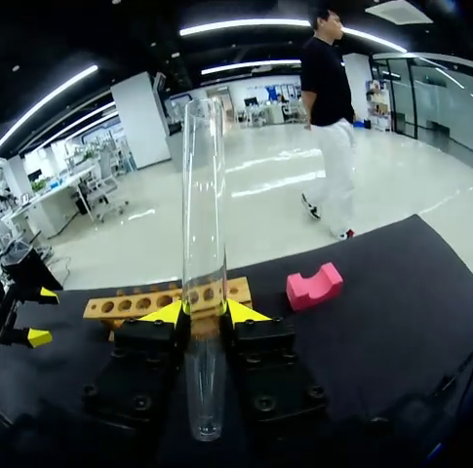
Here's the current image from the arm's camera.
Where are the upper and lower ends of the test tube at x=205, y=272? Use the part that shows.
x=205, y=98 and x=208, y=441

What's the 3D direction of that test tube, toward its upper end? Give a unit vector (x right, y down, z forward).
(-0.02, -1.00, 0.08)

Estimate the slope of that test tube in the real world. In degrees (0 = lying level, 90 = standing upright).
49 degrees.

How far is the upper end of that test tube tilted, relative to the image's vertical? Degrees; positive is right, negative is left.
-1

